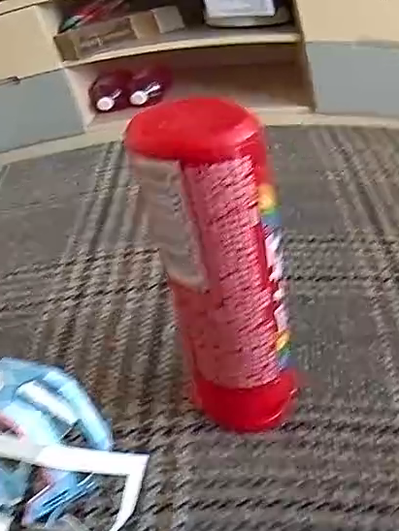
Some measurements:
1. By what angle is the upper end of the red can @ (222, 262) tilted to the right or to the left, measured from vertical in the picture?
12° left.
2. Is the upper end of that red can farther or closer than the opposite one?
Closer.
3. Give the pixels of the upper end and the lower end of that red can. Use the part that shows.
(180, 97) and (251, 433)
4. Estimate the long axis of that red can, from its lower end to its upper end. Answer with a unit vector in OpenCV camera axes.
[-0.17, -0.84, -0.51]
